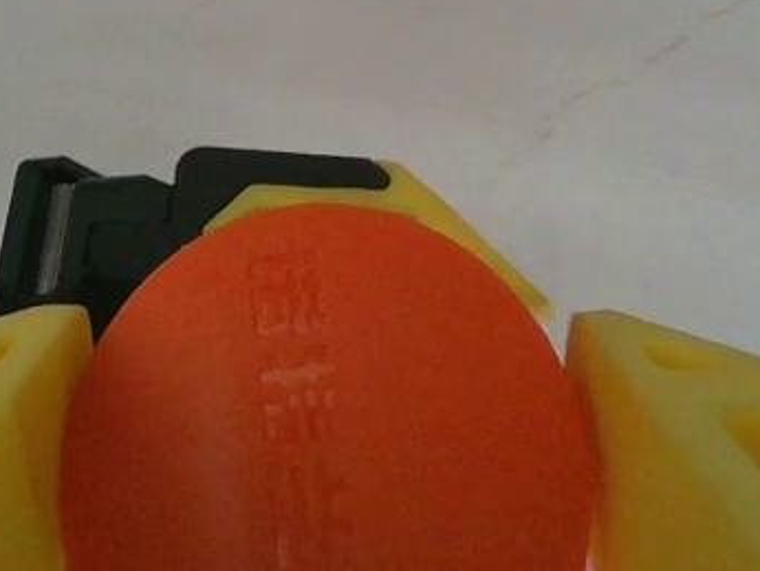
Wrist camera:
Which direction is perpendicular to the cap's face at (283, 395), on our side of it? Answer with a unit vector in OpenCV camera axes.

[0.01, -0.09, -1.00]

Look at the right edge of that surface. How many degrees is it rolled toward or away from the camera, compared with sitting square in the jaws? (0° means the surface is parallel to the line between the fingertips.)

3 degrees toward

